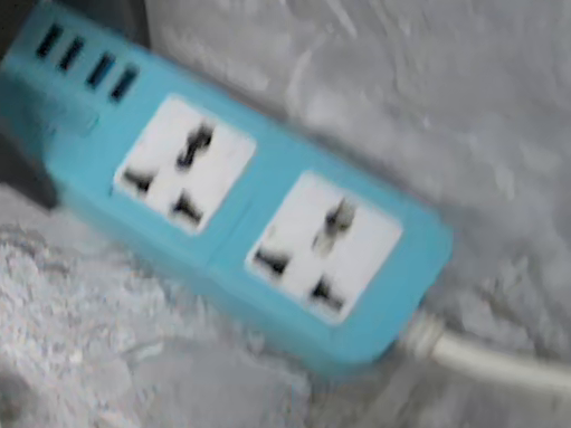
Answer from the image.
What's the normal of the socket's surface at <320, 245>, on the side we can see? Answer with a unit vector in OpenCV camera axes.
[0.17, -0.36, -0.92]
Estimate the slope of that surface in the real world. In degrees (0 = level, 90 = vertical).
5 degrees
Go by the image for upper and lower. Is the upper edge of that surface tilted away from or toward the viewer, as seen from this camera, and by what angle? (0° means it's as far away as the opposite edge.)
Away by 19 degrees
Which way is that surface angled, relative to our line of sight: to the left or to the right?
Right
